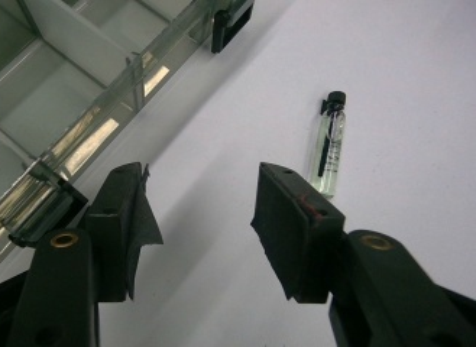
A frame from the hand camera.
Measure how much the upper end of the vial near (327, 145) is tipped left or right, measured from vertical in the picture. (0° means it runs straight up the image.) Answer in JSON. {"direction": "right", "degrees": 8}
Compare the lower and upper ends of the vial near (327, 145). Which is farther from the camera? the upper end
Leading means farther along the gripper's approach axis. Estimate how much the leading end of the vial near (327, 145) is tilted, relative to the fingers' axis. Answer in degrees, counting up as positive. 62
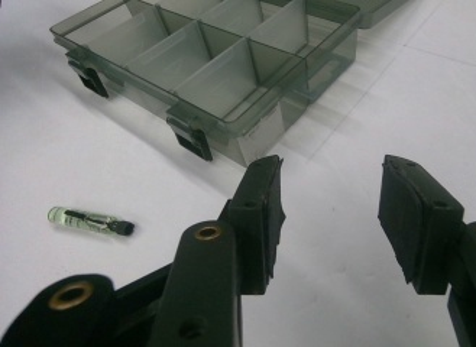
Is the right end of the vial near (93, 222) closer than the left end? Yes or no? yes
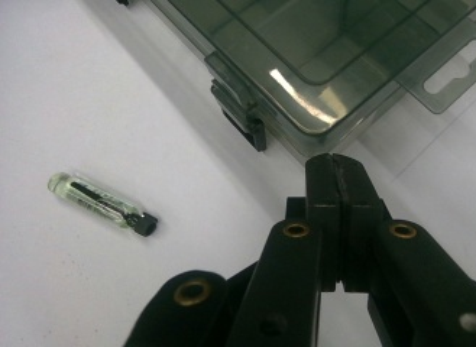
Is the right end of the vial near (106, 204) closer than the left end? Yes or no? yes
